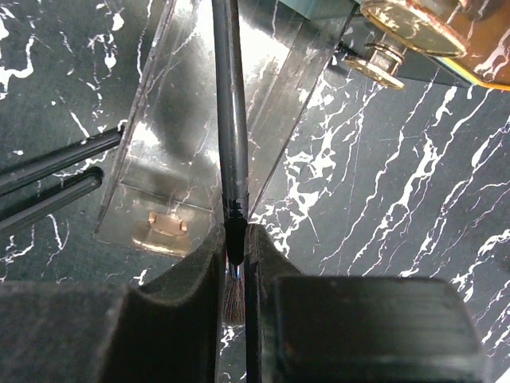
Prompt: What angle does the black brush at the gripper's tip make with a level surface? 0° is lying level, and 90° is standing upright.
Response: 8 deg

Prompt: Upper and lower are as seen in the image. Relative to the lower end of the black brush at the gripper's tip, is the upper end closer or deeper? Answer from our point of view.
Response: closer

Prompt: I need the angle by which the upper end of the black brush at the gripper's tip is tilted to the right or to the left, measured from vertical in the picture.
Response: 1 deg left

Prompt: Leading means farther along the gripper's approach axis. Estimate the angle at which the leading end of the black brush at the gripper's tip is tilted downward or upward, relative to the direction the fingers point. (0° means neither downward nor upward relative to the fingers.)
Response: 57 deg up

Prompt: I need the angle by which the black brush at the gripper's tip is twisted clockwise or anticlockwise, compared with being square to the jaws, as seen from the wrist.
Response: 1 deg anticlockwise

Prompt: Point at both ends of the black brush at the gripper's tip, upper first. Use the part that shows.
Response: (229, 0) and (237, 323)

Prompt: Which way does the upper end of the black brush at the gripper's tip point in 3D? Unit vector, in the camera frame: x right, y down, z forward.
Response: x=0.00, y=-0.96, z=-0.30

